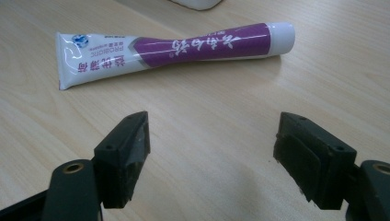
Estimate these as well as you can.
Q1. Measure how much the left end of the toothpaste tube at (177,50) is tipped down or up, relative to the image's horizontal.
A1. 6 deg down

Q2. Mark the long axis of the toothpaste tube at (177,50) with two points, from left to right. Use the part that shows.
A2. (52,63) and (294,38)

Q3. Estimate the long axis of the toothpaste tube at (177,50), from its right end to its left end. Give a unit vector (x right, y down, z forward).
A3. x=-0.99, y=0.11, z=-0.04

